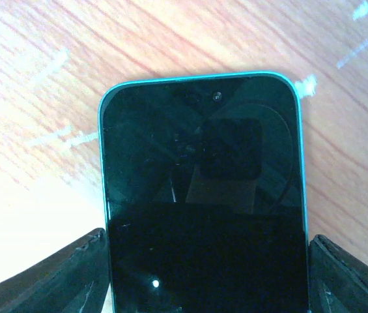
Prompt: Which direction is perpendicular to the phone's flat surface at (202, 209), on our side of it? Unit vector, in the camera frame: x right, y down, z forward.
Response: [-0.10, 0.04, -0.99]

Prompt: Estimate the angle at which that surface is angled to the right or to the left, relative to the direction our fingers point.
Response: 0 deg

